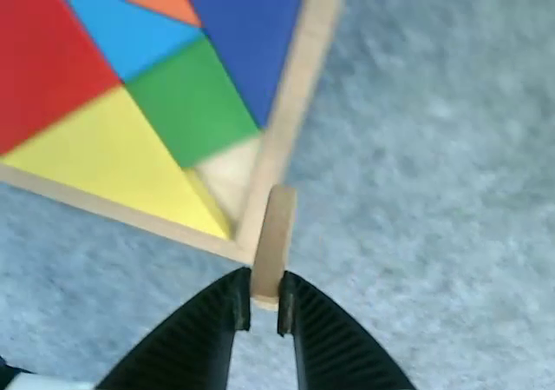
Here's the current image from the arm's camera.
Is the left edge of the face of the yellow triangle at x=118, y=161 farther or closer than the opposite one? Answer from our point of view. Farther.
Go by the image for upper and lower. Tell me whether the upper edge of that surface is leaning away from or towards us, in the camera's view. Towards us.
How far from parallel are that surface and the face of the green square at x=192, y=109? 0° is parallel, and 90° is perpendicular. 1 degree.
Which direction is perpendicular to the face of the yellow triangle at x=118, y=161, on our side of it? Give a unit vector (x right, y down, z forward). [-0.15, 0.49, -0.86]
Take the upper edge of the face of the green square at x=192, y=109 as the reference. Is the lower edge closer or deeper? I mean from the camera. Deeper.
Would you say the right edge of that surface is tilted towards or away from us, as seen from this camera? Towards us.
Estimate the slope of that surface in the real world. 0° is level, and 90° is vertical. 1 degree.
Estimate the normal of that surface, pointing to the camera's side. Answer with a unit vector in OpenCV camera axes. [-0.14, 0.49, -0.86]
